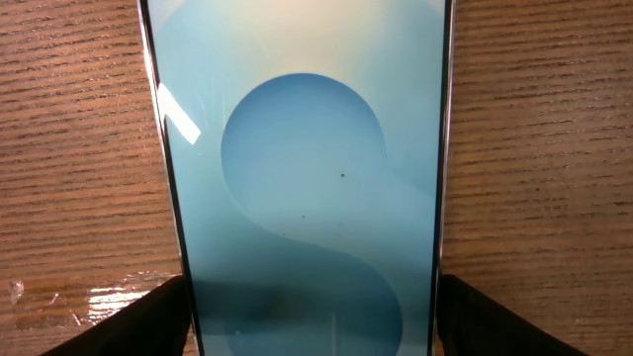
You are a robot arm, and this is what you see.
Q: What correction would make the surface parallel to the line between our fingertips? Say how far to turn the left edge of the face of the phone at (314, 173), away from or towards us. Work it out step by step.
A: Normal (right, down, forward): [0.00, 0.24, -0.97]
Line between the fingertips: [1.00, 0.01, 0.00]
Result: 0°
